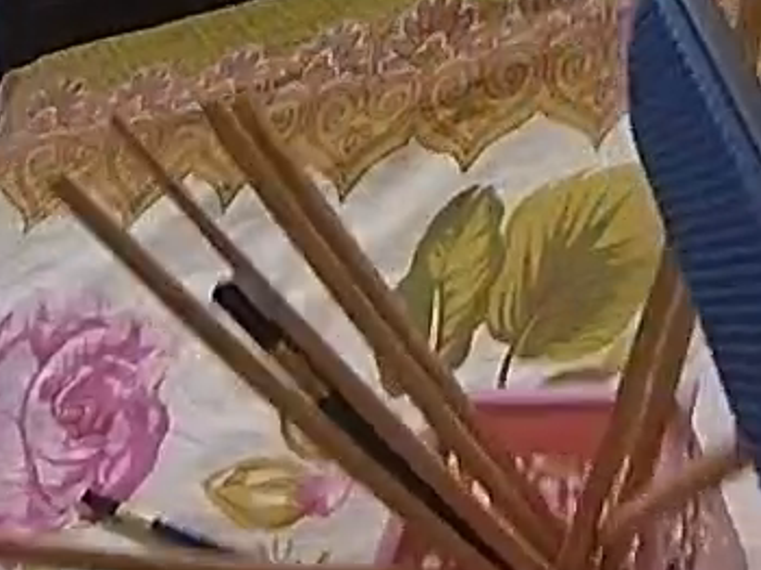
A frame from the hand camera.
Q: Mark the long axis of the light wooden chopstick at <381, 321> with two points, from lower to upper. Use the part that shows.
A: <546, 538> and <222, 96>
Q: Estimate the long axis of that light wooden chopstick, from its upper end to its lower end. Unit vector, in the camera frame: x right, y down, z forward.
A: [0.57, 0.82, 0.01]
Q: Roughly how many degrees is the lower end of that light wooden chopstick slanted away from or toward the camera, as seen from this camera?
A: 2° away
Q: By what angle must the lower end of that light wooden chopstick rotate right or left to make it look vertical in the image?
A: Turn it 36° left
